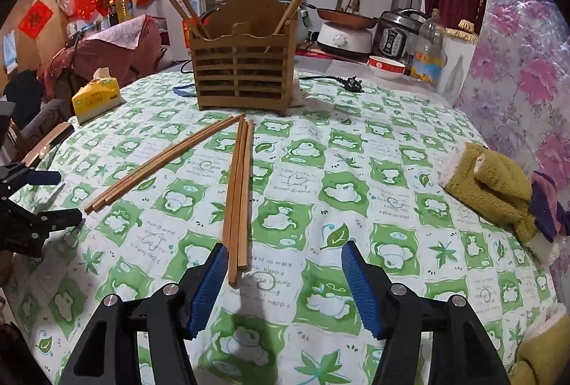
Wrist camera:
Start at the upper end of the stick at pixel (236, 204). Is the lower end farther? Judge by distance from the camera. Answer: no
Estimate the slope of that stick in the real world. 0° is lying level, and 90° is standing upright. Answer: 0°
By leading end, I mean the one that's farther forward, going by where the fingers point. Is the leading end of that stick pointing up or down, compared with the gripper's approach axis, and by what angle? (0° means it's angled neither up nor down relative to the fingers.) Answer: up by 30°
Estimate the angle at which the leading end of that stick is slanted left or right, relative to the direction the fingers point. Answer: left by 6°
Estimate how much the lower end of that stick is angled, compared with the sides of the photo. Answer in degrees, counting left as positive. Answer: 4
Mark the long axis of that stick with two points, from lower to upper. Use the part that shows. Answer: (232, 287) and (245, 121)
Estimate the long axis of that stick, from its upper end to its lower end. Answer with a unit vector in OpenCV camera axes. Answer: x=0.09, y=0.71, z=-0.70
